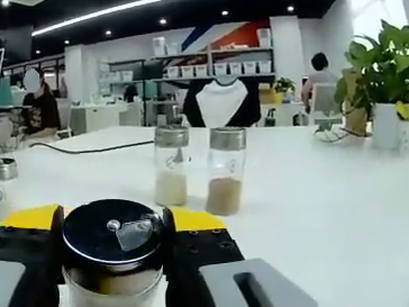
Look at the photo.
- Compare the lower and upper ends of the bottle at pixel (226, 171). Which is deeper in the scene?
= Lower
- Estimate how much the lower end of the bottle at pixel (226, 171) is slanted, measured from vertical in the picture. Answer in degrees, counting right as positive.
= -5
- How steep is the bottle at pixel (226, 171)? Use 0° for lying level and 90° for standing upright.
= 89 degrees
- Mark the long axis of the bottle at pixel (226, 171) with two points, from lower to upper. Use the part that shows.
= (221, 215) and (228, 127)
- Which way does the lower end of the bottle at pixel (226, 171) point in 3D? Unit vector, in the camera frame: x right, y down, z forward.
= x=-0.02, y=0.97, z=0.25
